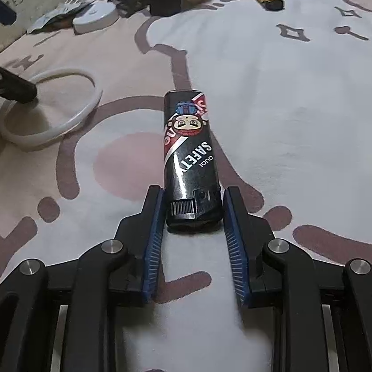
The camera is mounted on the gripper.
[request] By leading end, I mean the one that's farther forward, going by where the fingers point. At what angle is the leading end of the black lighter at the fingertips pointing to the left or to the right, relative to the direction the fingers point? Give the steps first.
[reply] Ends: upper (188, 89); lower (194, 232)
Axis, lower to upper (right, down, forward): (-0.02, -0.85, 0.52)
Fingers: (0.03, -0.46, 0.89)
Result: to the left by 3°
